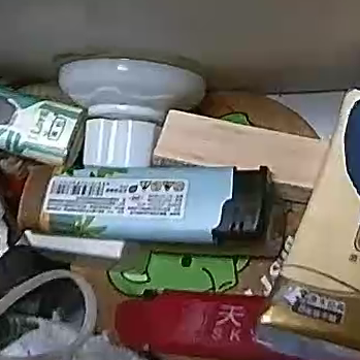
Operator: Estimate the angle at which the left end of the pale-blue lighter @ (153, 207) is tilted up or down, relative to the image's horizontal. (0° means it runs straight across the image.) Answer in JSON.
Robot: {"direction": "up", "degrees": 2}
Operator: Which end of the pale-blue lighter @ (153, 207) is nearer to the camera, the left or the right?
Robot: Right
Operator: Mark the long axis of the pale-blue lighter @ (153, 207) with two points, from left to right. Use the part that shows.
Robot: (29, 199) and (276, 208)
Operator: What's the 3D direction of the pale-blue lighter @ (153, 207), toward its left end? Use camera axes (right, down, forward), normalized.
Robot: [-0.94, -0.02, 0.35]
